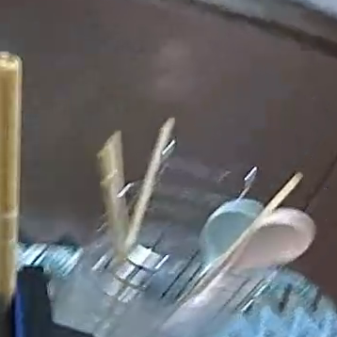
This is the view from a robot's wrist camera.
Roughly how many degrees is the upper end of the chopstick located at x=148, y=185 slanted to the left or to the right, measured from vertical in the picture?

Right by 18°.

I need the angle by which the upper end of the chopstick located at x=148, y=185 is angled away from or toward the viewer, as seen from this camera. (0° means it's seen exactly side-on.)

Toward by 6°.

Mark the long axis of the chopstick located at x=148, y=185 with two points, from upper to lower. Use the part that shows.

x=169, y=117 and x=126, y=252

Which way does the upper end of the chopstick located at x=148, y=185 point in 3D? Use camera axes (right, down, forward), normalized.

x=0.30, y=-0.95, z=-0.07

